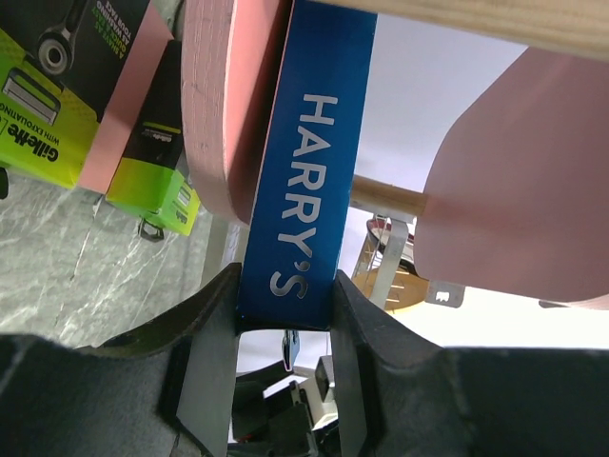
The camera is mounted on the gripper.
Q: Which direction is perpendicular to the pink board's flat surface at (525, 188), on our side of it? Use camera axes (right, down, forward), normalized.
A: x=-0.97, y=-0.24, z=0.04
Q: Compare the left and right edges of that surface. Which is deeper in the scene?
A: Left.
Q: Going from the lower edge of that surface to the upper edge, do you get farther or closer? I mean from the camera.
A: Farther.
